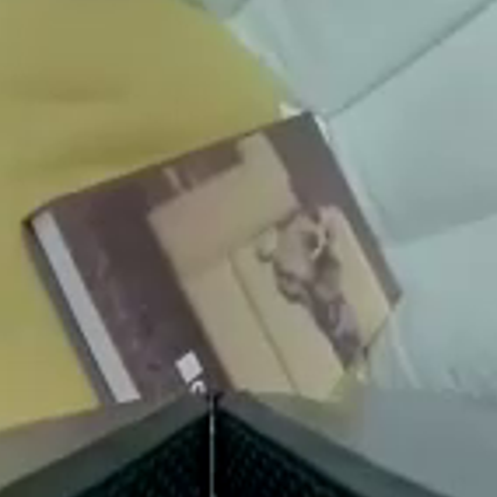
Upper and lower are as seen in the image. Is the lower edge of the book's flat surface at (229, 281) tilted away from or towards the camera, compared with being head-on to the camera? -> towards
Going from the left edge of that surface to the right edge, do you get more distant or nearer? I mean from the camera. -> more distant
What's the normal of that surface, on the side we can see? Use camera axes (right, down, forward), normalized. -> (0.68, -0.25, -0.69)
